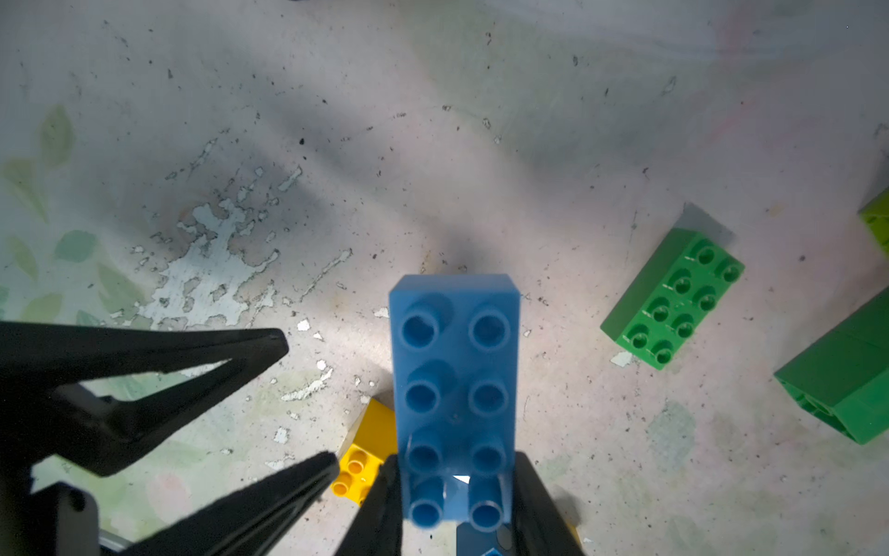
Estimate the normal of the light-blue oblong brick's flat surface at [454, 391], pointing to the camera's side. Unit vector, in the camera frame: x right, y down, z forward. [-0.03, 0.16, -0.99]
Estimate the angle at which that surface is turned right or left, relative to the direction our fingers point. 0 degrees
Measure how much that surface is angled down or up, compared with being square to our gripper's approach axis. 16 degrees up
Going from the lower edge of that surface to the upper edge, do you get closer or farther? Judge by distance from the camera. closer
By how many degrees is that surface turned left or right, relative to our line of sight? 0 degrees
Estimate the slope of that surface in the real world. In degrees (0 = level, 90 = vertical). 5 degrees
